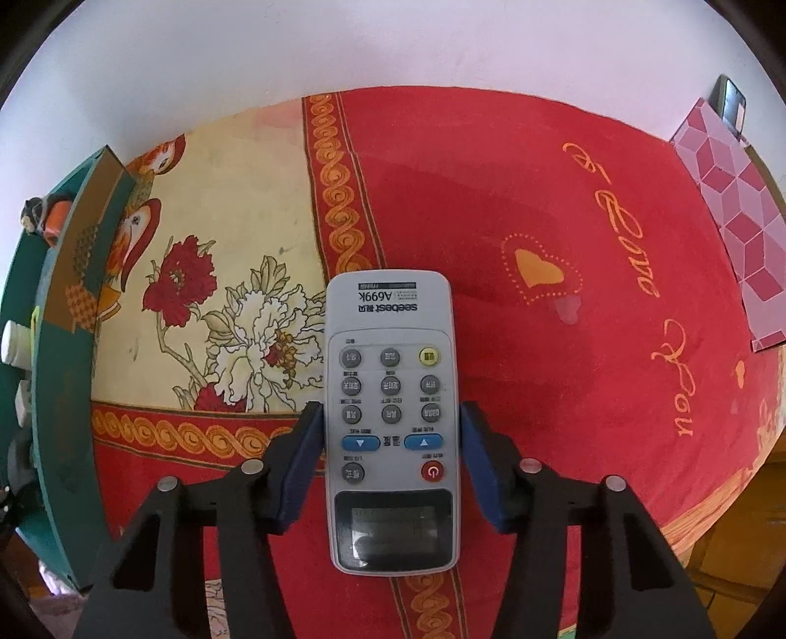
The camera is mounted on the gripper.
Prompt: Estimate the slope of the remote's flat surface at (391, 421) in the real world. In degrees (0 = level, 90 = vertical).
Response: 0°

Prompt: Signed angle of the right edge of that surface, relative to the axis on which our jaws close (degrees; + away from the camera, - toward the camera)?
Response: 0

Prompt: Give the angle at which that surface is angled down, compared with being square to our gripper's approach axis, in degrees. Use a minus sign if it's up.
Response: -30

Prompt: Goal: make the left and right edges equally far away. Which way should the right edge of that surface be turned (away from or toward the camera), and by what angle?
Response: 0°

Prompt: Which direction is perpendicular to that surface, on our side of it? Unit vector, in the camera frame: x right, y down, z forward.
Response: [0.00, -0.30, -0.95]

